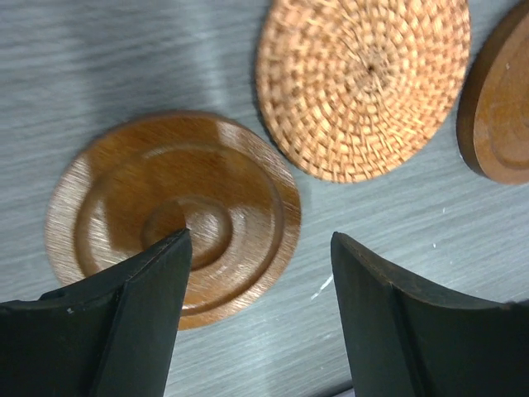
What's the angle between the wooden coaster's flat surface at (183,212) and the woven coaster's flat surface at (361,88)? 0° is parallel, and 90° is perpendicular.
1 degree

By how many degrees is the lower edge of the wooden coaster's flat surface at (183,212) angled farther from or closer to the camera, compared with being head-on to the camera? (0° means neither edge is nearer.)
farther by 26 degrees

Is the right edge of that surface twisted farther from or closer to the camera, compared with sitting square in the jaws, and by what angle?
farther by 18 degrees

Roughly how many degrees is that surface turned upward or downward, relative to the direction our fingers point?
up by 26 degrees

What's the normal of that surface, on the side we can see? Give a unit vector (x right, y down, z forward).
x=0.30, y=0.40, z=-0.86

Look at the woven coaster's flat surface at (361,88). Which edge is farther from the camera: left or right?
right

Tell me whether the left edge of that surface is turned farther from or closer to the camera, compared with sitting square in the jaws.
closer

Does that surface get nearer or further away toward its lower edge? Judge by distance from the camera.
further away

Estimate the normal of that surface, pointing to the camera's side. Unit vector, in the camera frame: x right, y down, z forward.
x=0.30, y=0.42, z=-0.86

